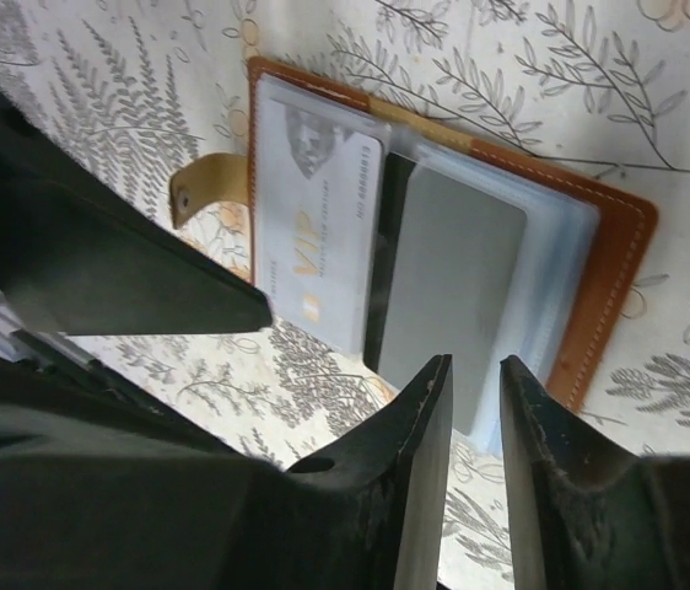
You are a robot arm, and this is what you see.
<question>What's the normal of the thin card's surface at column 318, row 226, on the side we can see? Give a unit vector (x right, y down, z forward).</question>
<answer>(-0.69, 0.34, -0.64)</answer>
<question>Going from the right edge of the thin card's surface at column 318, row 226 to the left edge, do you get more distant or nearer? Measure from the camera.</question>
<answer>more distant</answer>
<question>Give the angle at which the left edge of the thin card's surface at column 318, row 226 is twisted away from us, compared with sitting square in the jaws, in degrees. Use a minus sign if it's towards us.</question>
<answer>31</answer>
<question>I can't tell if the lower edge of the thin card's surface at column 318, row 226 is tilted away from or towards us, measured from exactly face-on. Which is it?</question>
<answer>away from us</answer>
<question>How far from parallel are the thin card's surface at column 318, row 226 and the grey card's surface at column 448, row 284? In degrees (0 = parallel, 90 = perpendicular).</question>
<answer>2 deg</answer>
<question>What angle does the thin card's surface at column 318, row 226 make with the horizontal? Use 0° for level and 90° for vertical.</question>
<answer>1 deg</answer>
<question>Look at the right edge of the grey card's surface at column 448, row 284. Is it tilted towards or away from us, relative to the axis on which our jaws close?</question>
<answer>towards us</answer>
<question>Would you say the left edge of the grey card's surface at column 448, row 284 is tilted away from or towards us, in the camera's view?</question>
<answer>away from us</answer>
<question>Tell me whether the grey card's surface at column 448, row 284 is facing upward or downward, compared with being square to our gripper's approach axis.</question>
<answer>upward</answer>
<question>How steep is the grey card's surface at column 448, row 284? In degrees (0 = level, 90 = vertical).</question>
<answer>1 deg</answer>
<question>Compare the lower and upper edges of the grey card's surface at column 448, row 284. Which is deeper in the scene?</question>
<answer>the lower edge</answer>
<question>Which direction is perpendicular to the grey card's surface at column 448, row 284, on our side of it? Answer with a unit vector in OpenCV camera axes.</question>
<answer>(-0.71, 0.31, -0.63)</answer>
